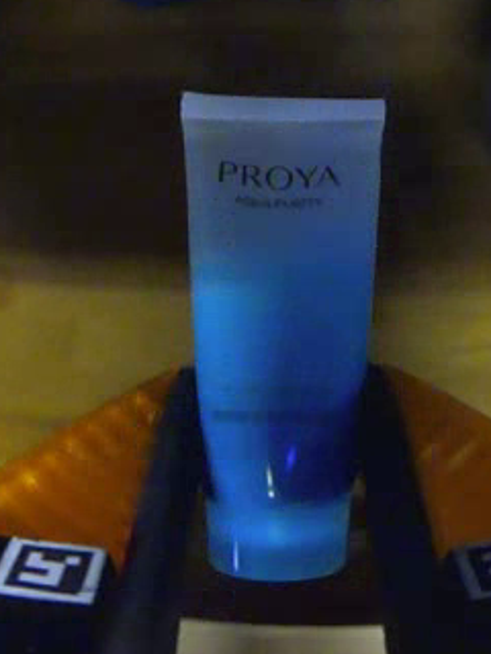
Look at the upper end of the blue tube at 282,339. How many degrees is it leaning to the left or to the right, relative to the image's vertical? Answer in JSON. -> {"direction": "right", "degrees": 2}
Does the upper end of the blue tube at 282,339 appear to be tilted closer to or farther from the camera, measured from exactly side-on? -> Closer.
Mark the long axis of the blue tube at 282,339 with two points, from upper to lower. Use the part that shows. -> 290,95 and 273,578
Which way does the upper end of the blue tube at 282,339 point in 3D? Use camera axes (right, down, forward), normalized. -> (0.02, -0.94, -0.35)
